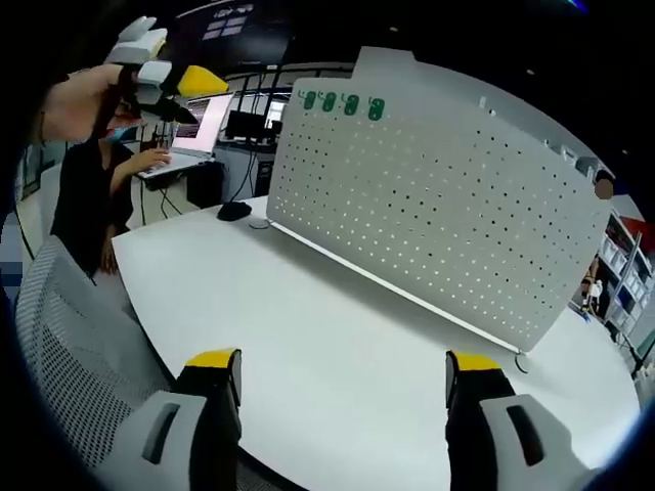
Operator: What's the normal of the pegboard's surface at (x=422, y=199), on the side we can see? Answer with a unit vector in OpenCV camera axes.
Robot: [-0.53, 0.28, -0.80]
